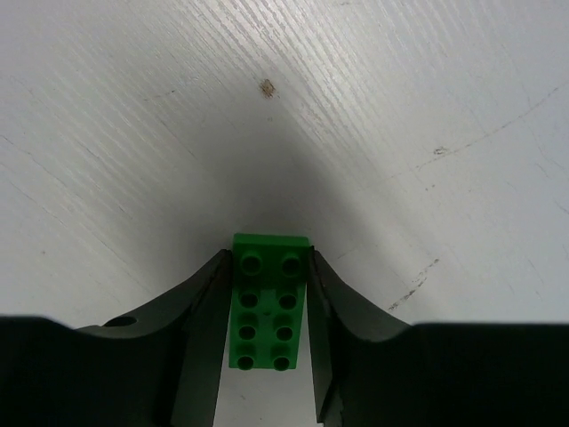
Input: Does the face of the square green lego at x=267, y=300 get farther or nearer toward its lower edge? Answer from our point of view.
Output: Farther
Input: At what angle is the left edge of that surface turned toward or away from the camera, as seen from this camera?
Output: Toward by 2°
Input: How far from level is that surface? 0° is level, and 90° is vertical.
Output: 0°
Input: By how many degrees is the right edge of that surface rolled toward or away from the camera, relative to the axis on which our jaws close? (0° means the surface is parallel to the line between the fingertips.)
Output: Away by 4°
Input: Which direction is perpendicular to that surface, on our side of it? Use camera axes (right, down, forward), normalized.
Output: x=0.07, y=0.32, z=-0.94
